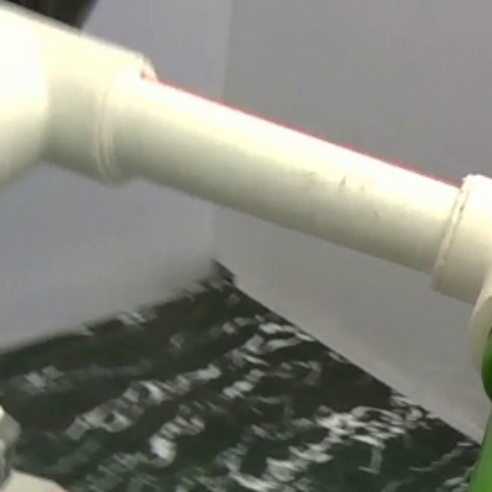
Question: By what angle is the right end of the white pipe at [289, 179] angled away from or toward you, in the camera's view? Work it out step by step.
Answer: Ends: right [444, 233]; left [109, 116]
Axis, left to right (right, down, forward): [0.90, 0.29, -0.31]
Result: Toward me by 17 degrees.

